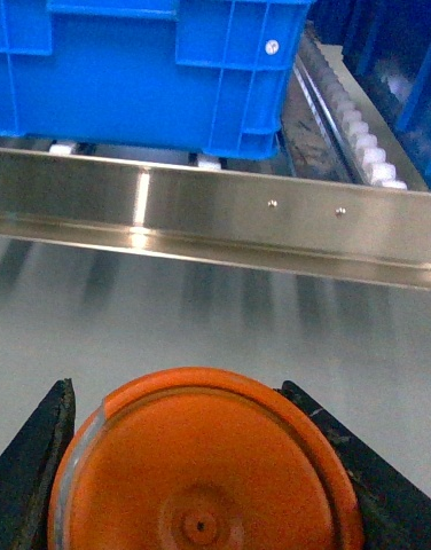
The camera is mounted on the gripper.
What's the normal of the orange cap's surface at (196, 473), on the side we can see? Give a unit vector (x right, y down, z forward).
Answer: x=0.16, y=-0.42, z=-0.89
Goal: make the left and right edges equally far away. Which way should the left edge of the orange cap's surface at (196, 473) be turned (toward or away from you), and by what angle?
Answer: Turn it away from me by 8 deg
